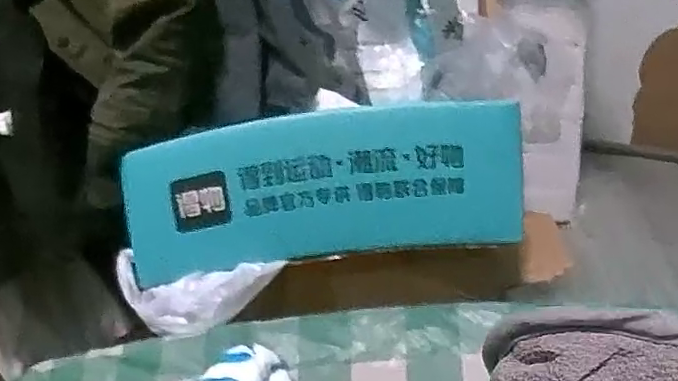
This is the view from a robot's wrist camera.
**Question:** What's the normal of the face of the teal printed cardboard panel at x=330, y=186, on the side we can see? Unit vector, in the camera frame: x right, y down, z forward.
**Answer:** (-0.08, 0.08, -0.99)

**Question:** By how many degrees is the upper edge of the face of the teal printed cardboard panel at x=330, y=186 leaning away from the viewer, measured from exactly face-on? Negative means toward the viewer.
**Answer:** -4

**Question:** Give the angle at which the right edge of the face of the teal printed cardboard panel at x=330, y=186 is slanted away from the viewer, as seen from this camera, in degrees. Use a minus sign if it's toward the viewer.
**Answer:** -5

